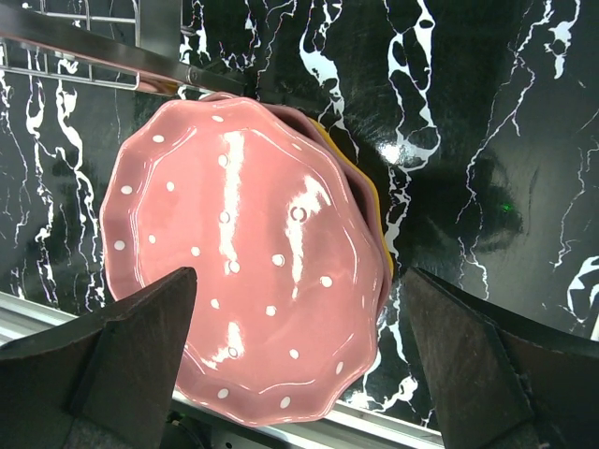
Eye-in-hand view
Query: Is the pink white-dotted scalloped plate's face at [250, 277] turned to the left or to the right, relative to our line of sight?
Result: to the left
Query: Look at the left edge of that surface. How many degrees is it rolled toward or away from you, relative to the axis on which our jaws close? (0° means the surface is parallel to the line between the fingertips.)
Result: 27 deg away from me
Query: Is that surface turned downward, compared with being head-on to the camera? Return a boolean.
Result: true
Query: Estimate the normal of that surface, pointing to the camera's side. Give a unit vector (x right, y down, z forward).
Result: (-0.46, 0.21, -0.86)
